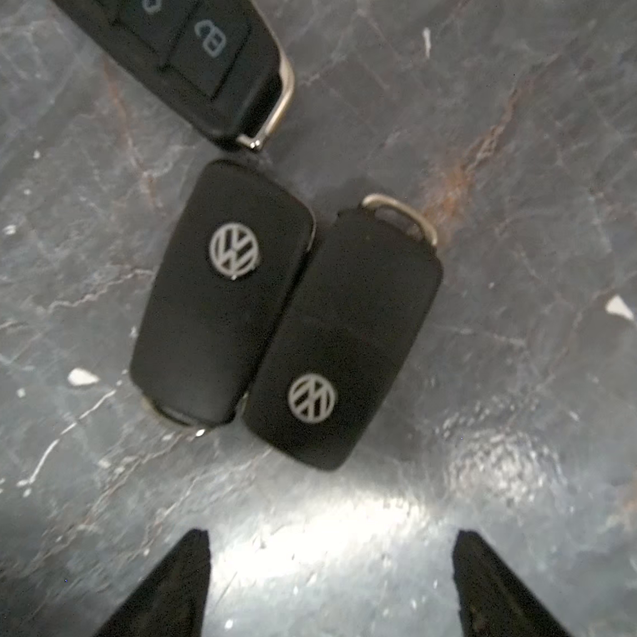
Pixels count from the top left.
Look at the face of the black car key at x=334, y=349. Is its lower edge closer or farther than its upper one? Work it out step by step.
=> Normal (right, down, forward): (-0.11, 0.11, -0.99)
Result: Farther
